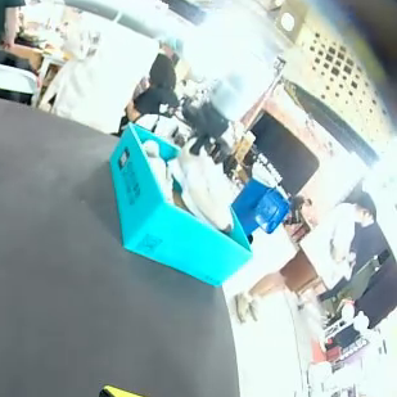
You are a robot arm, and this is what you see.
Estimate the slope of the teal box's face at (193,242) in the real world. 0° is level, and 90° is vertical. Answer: 90°.
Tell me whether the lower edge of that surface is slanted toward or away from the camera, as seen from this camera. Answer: Away.
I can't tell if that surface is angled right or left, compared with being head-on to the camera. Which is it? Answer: Right.
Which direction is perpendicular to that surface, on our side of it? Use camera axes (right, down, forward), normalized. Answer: [0.30, 0.61, -0.73]
